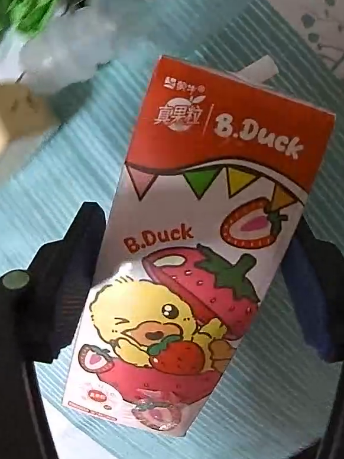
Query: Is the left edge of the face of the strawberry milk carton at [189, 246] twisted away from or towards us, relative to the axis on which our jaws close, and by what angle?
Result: away by 2°
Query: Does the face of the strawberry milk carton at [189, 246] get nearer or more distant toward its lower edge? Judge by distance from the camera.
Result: more distant
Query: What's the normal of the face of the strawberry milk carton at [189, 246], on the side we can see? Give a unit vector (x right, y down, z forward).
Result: x=-0.06, y=0.37, z=-0.93
